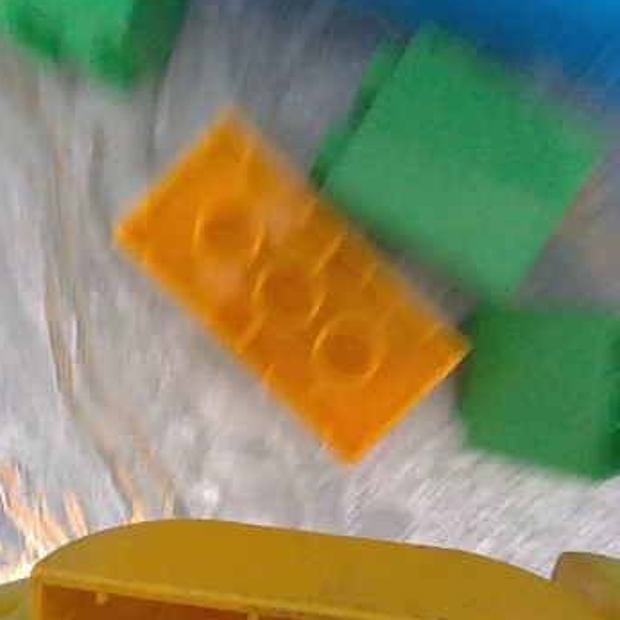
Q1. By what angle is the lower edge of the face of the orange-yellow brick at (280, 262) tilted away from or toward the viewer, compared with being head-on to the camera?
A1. 1 degree away

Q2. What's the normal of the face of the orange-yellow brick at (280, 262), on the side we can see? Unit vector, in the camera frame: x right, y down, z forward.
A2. [0.01, 0.08, -1.00]

